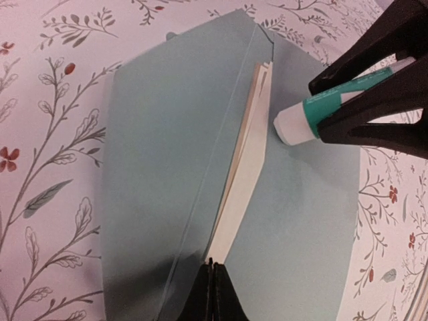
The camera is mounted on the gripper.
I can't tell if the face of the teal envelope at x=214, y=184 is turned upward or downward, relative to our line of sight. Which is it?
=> Upward.
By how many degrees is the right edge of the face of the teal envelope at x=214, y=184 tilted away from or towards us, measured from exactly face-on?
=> Away from us by 19°.
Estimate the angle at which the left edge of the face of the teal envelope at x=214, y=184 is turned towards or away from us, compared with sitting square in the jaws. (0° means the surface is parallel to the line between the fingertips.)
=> Towards us by 19°.
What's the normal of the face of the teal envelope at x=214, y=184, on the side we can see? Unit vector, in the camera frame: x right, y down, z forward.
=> x=0.32, y=-0.26, z=-0.91
